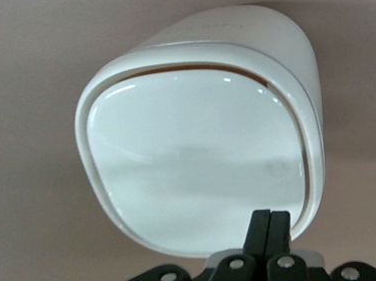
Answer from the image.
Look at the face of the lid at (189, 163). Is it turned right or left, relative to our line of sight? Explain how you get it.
Normal (right, down, forward): x=-0.30, y=0.49, z=-0.82
Result: left
